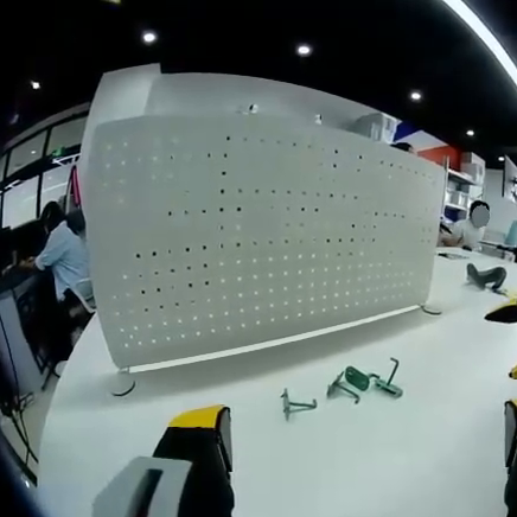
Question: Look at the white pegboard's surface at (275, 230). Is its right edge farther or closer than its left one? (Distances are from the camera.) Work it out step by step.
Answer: Normal (right, down, forward): [0.27, 0.20, -0.94]
Result: farther

